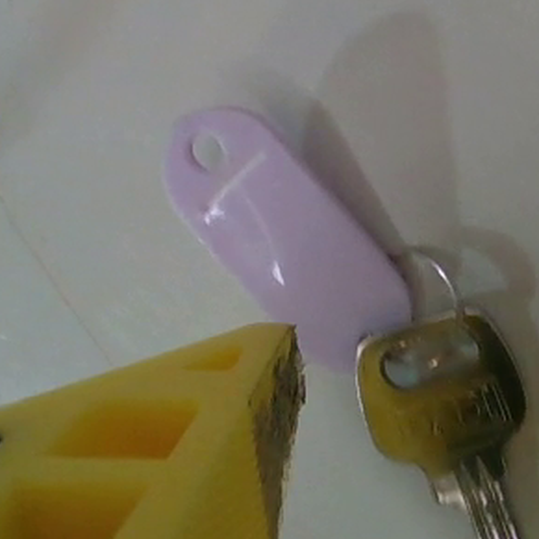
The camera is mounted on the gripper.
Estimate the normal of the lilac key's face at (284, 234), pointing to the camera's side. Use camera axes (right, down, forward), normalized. x=-0.52, y=0.18, z=-0.83
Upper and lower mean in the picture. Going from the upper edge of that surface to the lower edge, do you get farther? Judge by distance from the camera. yes
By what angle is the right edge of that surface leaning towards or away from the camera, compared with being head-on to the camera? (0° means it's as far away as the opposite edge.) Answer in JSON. {"direction": "towards", "degrees": 31}
